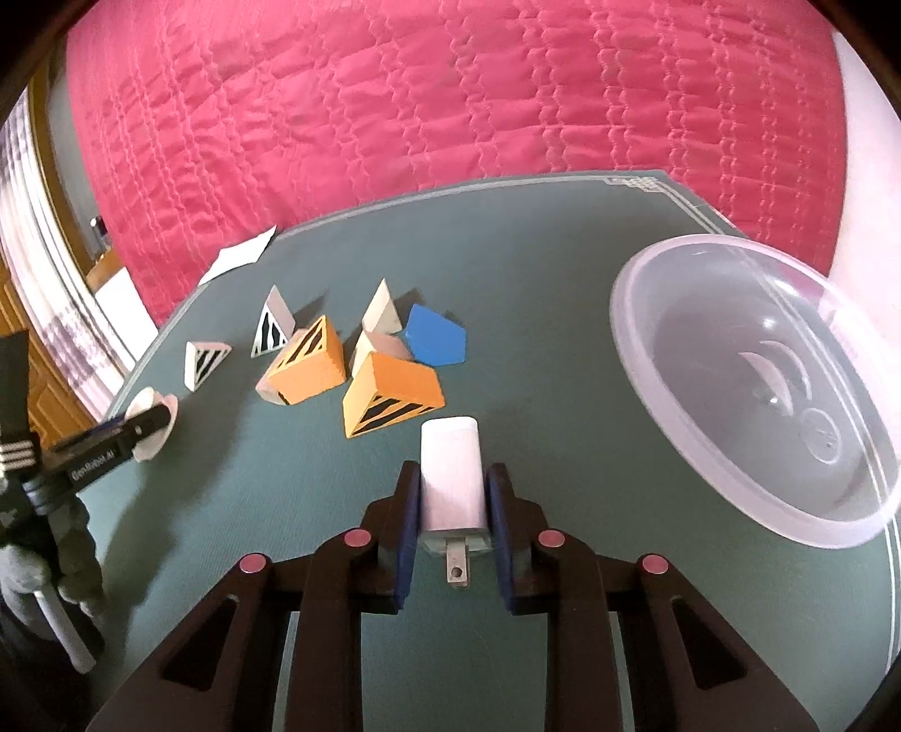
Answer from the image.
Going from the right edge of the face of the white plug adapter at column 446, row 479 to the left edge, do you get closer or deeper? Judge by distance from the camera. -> deeper
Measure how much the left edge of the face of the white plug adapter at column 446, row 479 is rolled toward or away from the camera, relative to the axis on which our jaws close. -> 8 degrees away
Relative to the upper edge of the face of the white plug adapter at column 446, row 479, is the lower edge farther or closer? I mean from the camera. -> closer
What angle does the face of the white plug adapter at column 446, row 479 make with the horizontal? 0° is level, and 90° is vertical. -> 5 degrees
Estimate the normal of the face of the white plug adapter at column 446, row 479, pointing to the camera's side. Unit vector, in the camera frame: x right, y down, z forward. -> [-0.14, -0.66, -0.74]
